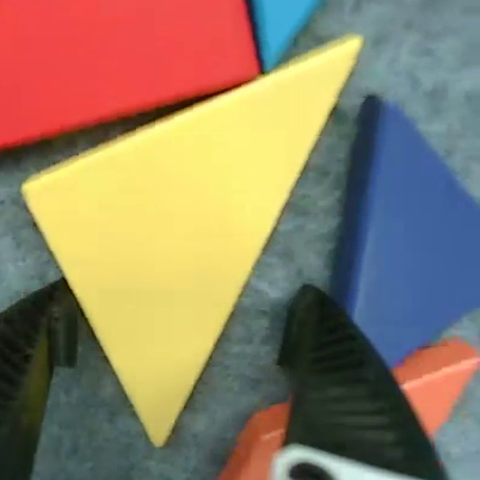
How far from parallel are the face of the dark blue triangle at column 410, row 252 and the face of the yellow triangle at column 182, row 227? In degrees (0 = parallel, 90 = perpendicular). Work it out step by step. Normal (right, down, forward): (0.34, 0.34, -0.88)
Other normal: (0.20, 0.37, -0.91)
Result: 9 deg
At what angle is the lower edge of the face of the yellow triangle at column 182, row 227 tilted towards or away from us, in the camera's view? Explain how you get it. Normal (right, down, forward): (0.20, 0.37, -0.91)
Result: away by 21 deg
